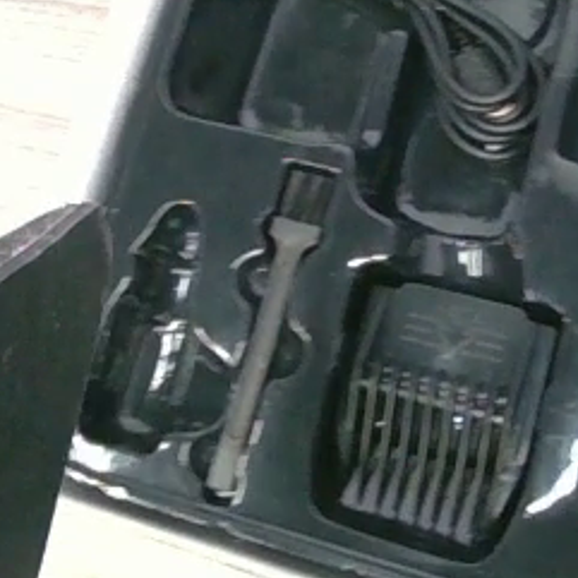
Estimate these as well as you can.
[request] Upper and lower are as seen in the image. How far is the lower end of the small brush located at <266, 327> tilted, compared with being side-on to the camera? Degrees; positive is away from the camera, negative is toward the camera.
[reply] -4
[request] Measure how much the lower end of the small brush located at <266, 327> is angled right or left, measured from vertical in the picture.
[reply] left by 16 deg
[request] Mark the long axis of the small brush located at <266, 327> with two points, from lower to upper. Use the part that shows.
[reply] <218, 496> and <312, 166>
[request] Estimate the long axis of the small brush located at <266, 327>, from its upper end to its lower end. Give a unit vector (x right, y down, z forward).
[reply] (-0.27, 0.96, -0.10)
